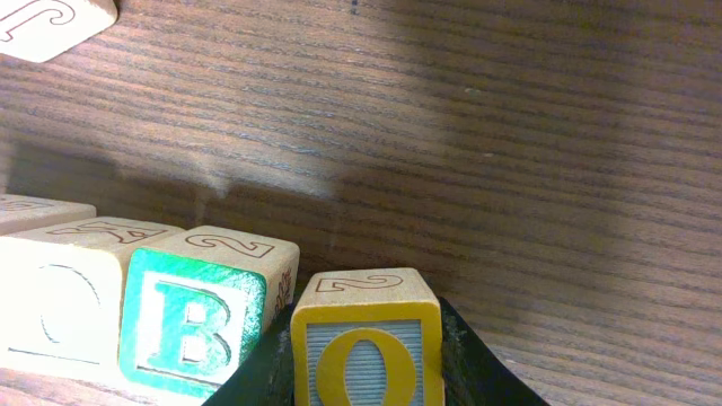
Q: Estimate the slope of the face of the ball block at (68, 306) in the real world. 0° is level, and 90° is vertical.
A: 1°
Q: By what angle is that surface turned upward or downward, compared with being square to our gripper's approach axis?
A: Up by 18°
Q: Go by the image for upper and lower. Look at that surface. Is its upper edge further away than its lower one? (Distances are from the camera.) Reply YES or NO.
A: NO
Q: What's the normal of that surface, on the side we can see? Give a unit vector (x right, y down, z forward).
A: x=-0.04, y=0.11, z=-0.99
